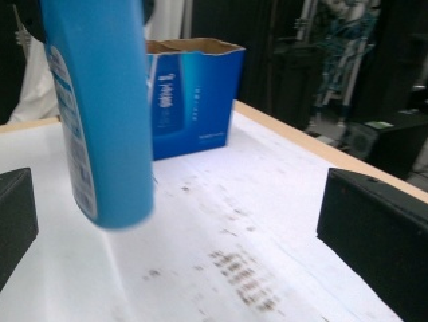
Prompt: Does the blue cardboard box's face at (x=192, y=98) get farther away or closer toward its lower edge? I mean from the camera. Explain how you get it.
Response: Normal (right, down, forward): x=0.52, y=0.51, z=-0.69
Result: farther away

